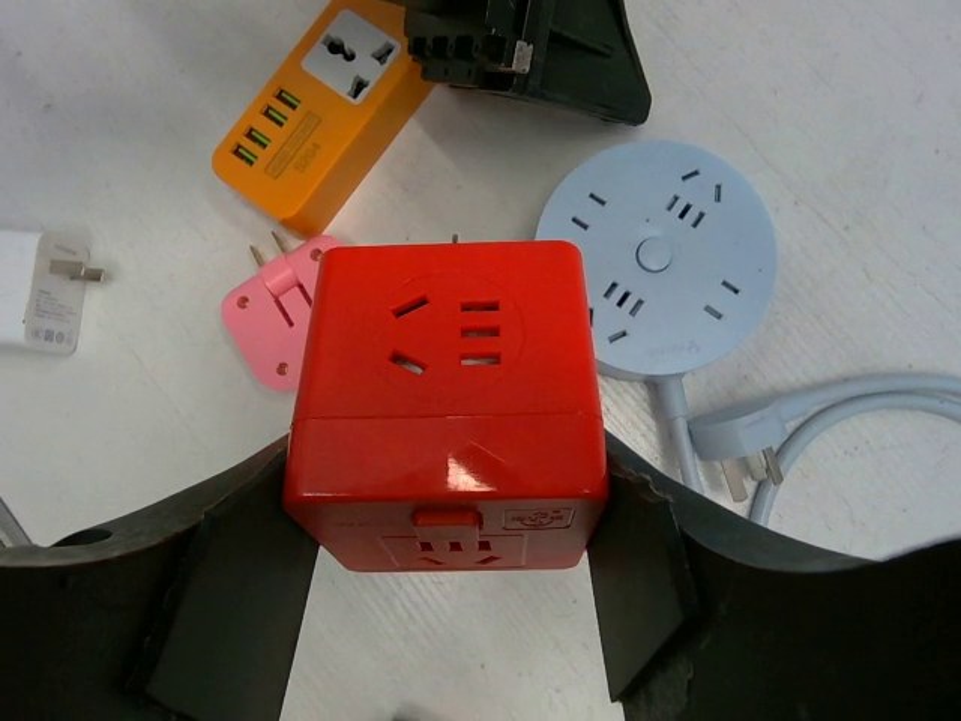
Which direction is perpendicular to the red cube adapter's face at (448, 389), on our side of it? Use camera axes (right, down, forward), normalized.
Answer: x=-0.02, y=-0.50, z=-0.87
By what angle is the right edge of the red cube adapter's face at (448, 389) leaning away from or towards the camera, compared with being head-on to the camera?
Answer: 4° towards
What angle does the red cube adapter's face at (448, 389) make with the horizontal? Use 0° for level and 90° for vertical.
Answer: 24°
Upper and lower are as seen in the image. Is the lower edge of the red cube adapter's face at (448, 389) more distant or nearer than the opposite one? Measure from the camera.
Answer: nearer
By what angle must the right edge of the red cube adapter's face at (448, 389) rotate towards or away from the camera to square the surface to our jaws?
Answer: turn it 1° away from the camera
